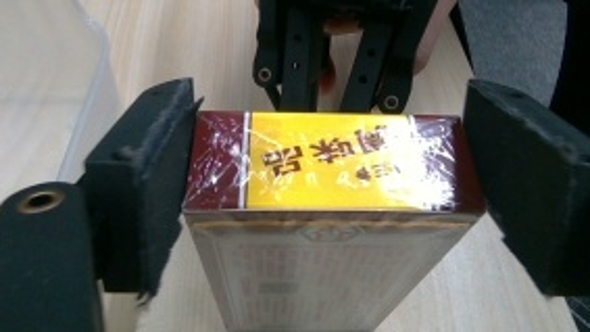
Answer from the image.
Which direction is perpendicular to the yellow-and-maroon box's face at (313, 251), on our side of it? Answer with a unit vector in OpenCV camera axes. [0.03, 0.86, -0.51]
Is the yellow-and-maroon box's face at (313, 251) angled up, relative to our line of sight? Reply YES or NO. NO
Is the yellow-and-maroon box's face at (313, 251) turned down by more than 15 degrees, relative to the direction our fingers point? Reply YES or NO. YES
